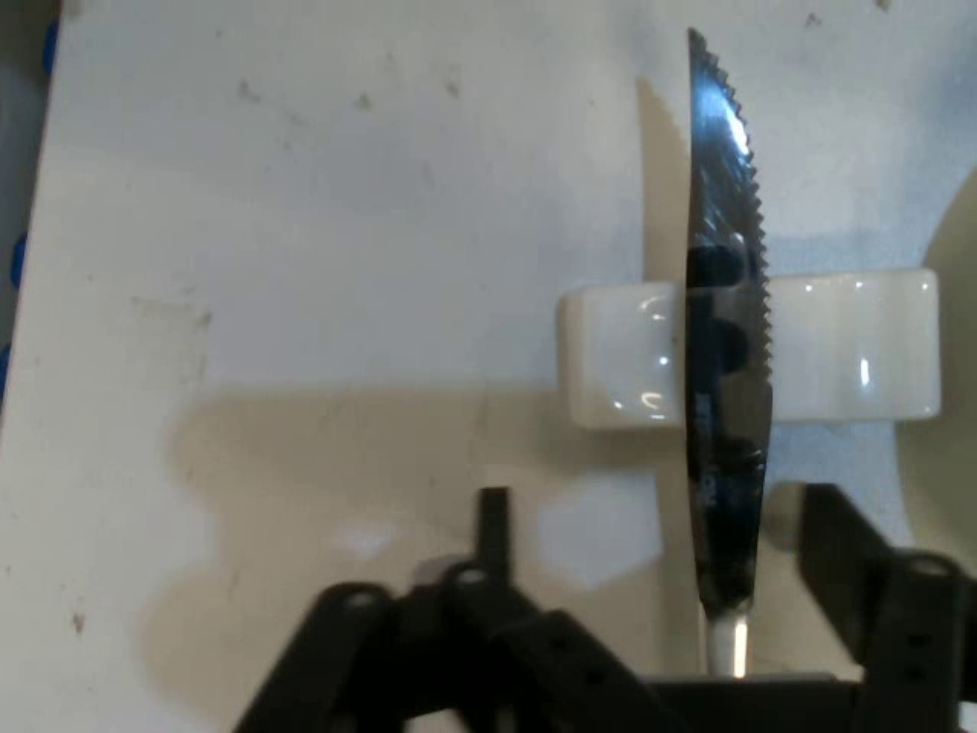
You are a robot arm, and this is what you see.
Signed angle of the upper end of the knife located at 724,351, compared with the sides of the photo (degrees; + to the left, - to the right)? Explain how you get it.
Ends: upper 719,26; lower 732,675
Result: 1
